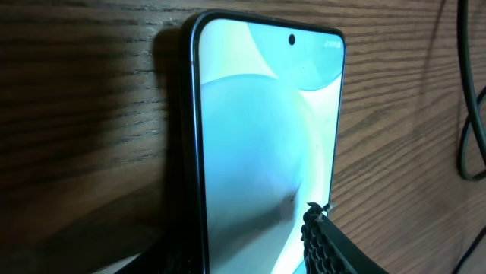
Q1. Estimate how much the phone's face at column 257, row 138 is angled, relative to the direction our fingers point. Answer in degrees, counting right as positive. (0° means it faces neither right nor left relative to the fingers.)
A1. 33

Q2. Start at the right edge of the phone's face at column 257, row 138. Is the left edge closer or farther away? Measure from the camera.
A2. Closer

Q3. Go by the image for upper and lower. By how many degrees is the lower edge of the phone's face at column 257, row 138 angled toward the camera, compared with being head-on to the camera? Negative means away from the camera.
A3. -15

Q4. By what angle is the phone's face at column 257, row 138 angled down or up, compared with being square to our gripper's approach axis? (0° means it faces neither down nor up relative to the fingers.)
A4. 12° up

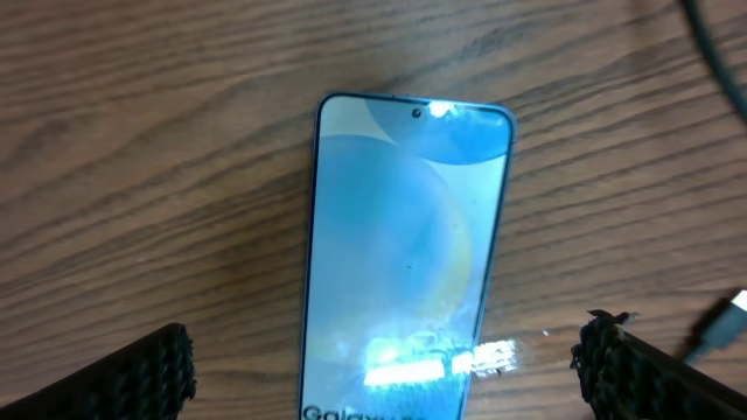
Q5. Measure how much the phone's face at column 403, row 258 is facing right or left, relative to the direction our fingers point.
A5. 2° left

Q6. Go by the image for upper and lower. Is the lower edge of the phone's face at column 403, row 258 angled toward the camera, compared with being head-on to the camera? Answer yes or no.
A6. No

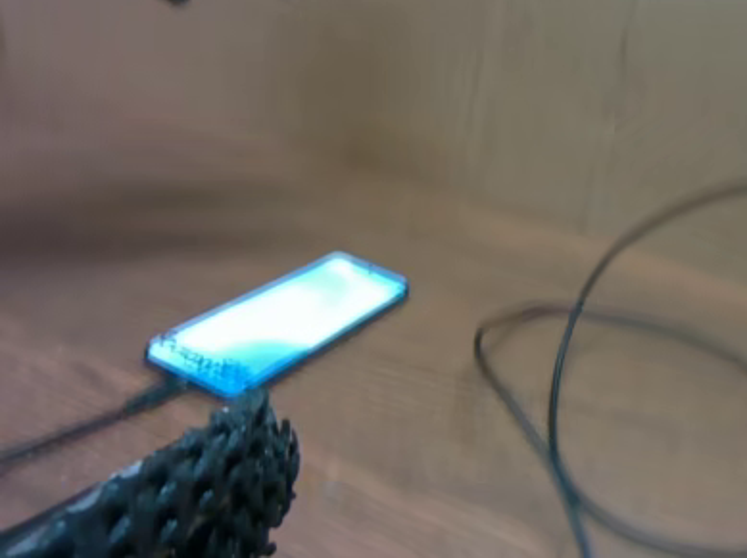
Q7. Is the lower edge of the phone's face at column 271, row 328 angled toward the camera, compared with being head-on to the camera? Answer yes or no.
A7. Yes

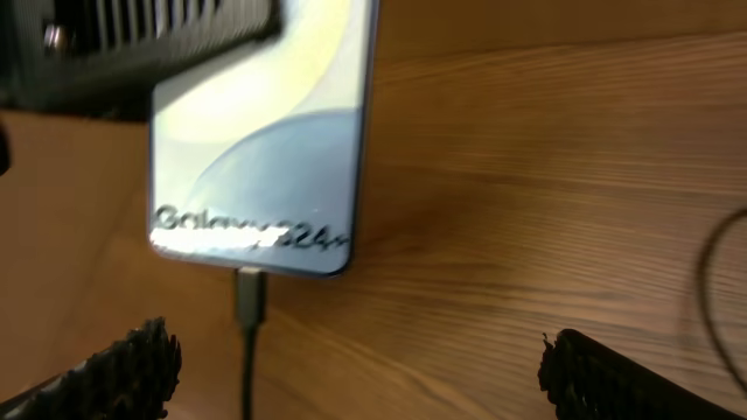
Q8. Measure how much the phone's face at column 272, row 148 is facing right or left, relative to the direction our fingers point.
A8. 8° left

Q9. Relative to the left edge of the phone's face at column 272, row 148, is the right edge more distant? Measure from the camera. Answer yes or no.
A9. No

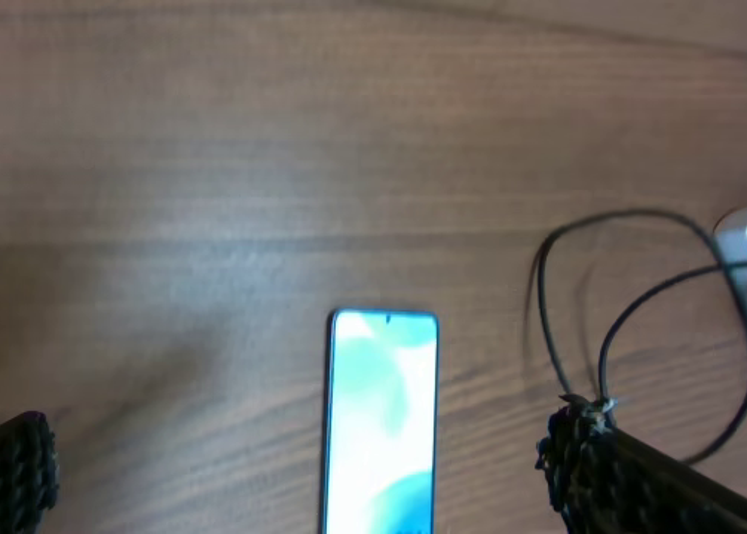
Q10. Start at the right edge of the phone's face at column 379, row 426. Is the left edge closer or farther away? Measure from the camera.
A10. Closer

